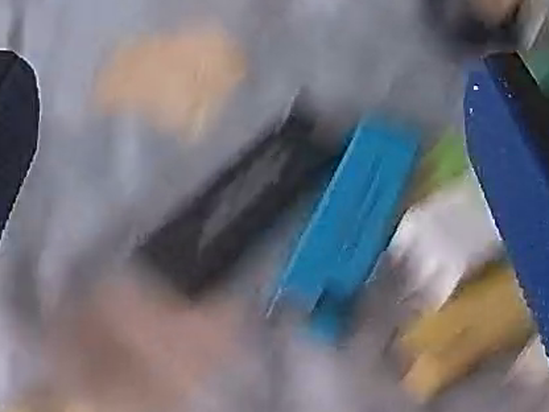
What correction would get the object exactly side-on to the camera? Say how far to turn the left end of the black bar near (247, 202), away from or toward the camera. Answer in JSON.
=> {"turn": "away", "degrees": 25}
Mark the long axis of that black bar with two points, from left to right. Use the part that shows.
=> (157, 287) and (334, 114)
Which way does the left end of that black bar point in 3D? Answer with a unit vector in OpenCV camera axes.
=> (-0.62, 0.66, -0.43)
